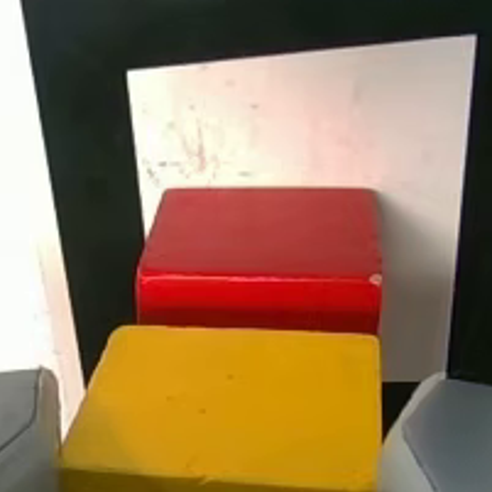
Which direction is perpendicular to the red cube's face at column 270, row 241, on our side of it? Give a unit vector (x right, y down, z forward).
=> (0.02, -0.91, -0.41)
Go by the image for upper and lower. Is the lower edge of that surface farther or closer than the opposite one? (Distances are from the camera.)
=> Closer
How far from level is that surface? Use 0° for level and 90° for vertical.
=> 90 degrees
